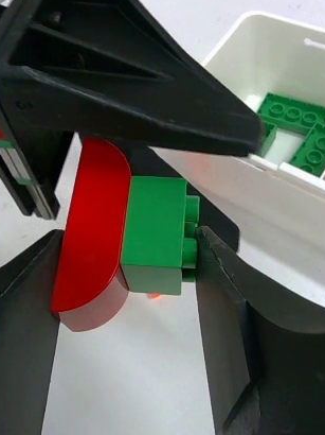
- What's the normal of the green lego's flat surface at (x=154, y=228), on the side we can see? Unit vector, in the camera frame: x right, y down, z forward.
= (-0.05, -0.45, -0.89)
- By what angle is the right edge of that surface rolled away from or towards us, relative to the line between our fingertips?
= 4° towards us.
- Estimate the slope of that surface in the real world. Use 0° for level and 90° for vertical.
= 5°.
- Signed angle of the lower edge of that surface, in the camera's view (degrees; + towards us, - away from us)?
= 25
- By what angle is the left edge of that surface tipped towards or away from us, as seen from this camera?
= 5° away from us.
